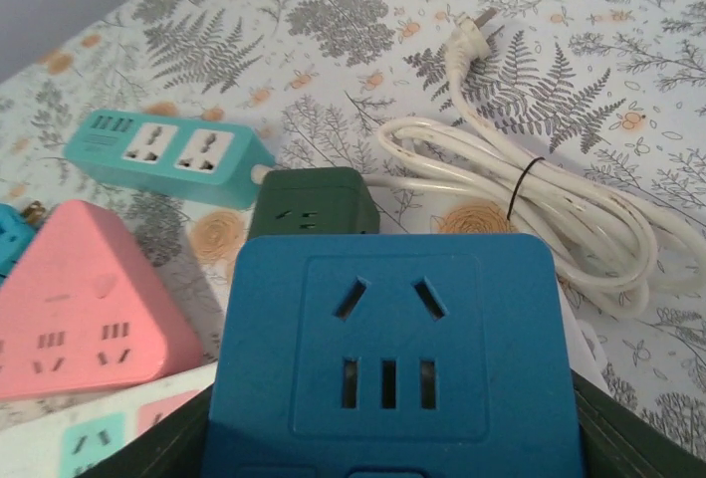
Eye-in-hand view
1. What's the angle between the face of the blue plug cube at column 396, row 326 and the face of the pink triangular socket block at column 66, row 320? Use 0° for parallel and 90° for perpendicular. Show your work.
Normal (right, down, forward): [-0.12, -0.41, -0.90]
Other normal: [-0.27, -0.29, -0.92]
Result: 11°
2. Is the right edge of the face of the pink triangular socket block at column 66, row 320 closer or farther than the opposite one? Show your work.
Normal (right, down, forward): [-0.27, -0.29, -0.92]
Result: closer
